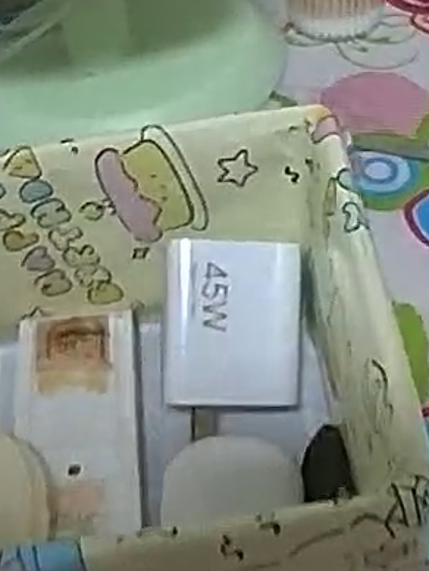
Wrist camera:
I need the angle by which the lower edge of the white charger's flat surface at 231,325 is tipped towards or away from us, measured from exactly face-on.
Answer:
0 degrees
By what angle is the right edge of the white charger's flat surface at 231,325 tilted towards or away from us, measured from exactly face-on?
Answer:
7 degrees away from us
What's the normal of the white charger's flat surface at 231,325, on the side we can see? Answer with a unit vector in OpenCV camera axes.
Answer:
x=0.10, y=-0.04, z=-0.99
